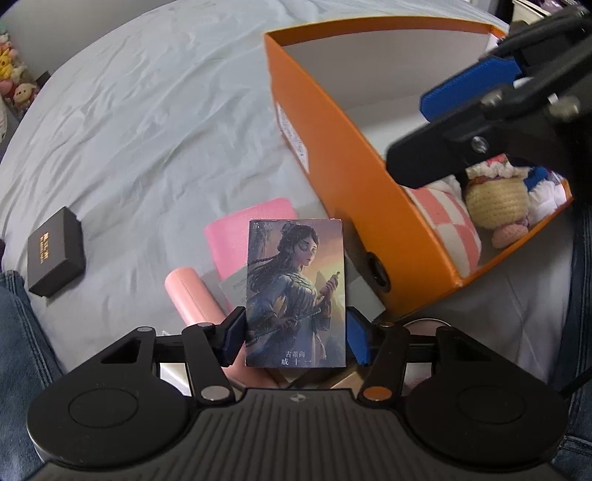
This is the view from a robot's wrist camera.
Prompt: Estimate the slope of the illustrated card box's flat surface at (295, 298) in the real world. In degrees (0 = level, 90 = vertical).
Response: 7 degrees

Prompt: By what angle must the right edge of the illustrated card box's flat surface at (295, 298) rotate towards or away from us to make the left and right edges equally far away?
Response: turn it away from us by 2 degrees

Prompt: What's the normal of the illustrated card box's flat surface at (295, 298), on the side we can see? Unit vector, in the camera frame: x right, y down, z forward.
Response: x=-0.03, y=-0.31, z=-0.95

